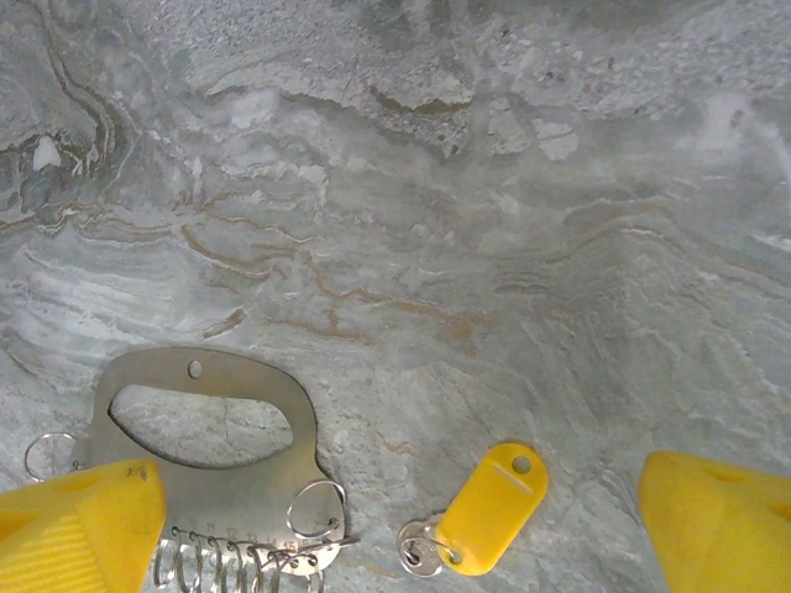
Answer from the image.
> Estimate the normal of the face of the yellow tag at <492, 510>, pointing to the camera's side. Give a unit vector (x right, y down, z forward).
(-0.38, -0.14, -0.91)
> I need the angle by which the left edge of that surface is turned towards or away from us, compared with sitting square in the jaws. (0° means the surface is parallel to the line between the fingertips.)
22 deg away from us.
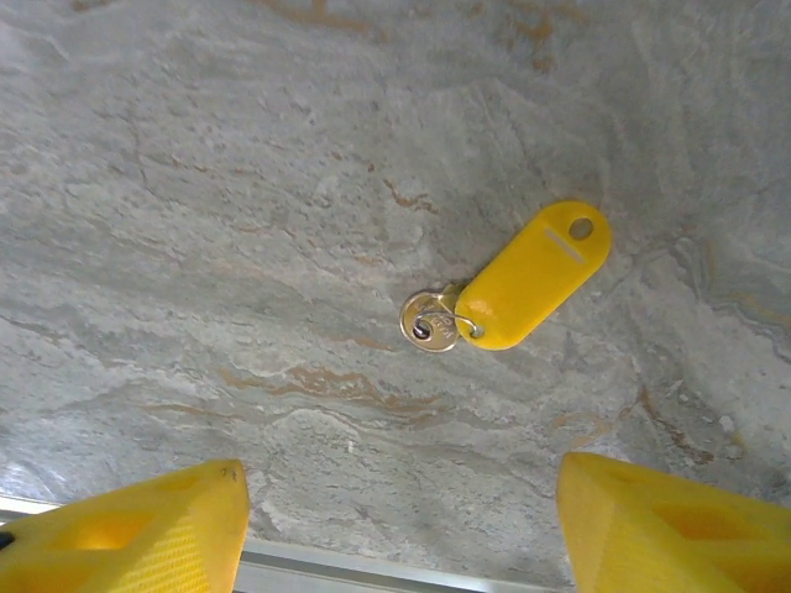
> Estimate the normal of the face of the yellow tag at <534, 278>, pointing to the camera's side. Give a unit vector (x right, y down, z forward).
(-0.15, 0.32, -0.93)
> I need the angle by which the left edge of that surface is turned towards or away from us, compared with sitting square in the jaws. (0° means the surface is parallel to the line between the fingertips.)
9 deg away from us.
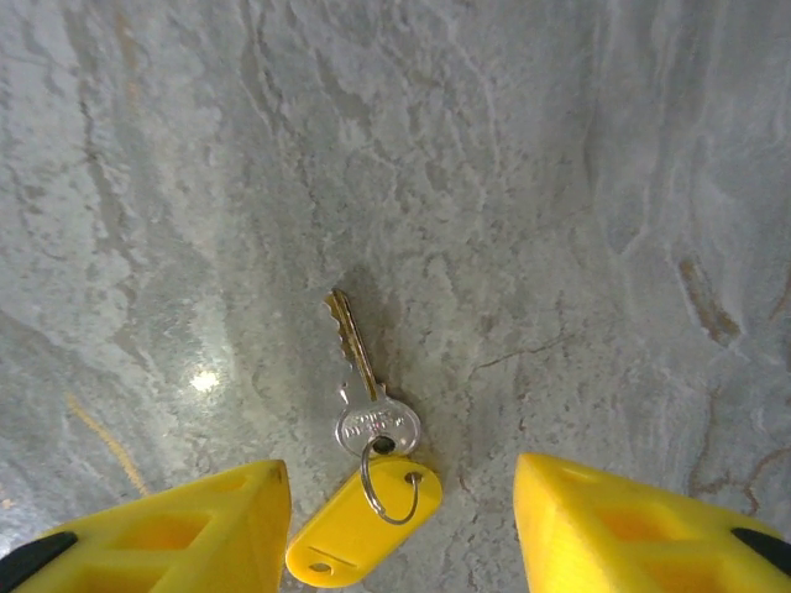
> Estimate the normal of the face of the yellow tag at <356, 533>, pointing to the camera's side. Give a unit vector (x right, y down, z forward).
(0.03, 0.40, -0.92)
